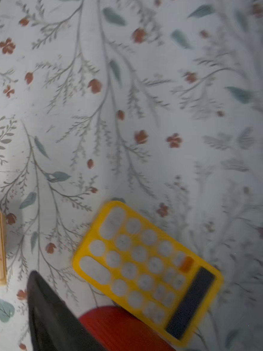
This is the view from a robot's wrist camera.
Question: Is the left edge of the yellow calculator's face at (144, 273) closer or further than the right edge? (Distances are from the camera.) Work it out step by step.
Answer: Normal (right, down, forward): x=0.64, y=-0.01, z=-0.77
Result: closer

